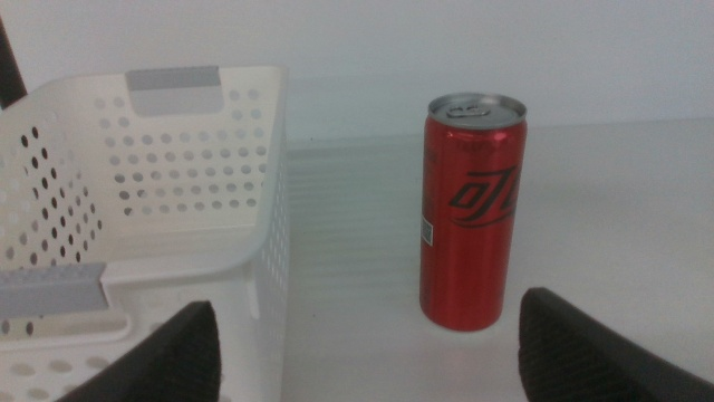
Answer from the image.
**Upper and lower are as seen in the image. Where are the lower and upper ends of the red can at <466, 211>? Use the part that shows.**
<461, 330> and <472, 93>

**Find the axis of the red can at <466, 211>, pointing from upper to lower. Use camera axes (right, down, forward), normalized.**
[0.08, 0.84, 0.54]

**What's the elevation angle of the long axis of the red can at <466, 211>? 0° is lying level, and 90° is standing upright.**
85°

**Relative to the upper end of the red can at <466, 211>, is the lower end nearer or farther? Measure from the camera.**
Farther

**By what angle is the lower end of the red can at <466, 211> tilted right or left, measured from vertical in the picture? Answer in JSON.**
{"direction": "left", "degrees": 3}

